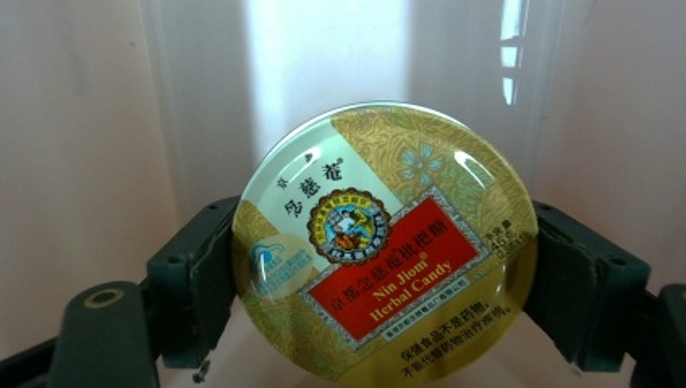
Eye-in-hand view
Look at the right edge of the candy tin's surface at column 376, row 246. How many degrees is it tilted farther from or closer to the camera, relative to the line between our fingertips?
1 degree closer.
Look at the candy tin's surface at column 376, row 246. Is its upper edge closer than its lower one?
Yes.
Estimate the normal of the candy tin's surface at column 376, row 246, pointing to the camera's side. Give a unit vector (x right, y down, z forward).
x=-0.02, y=0.24, z=-0.97
